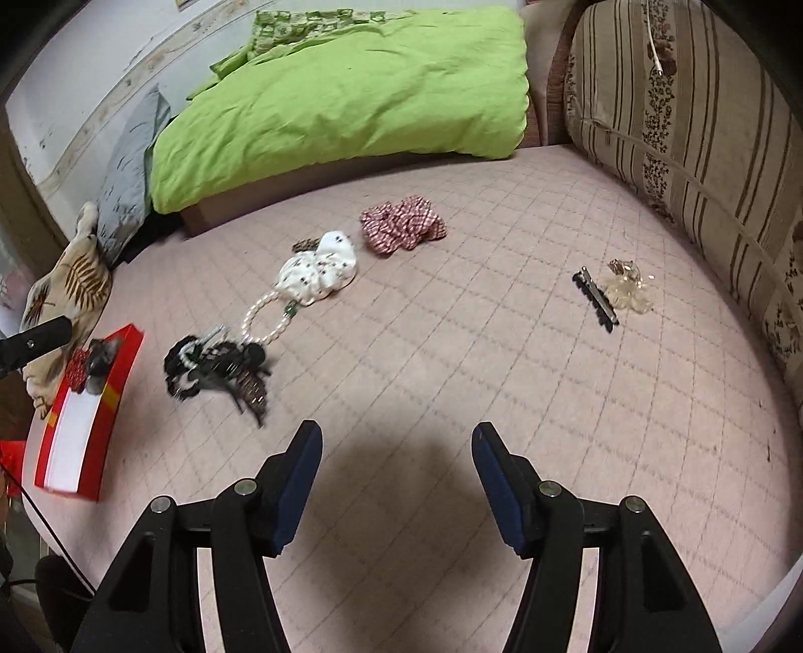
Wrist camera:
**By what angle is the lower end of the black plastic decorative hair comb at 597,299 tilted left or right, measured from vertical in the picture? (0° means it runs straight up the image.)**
33 degrees right

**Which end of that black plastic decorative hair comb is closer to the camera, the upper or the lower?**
lower

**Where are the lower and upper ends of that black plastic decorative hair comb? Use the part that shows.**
615,328 and 577,270

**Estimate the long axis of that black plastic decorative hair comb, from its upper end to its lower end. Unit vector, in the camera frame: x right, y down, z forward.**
(0.13, 0.76, -0.64)

